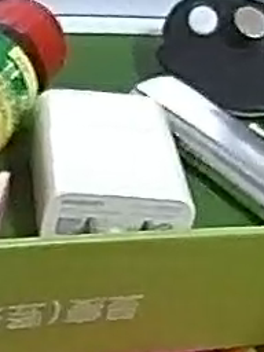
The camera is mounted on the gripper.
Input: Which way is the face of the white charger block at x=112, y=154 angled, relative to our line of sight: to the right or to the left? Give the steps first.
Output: Normal (right, down, forward): [0.20, -0.77, -0.61]
Result: Right.
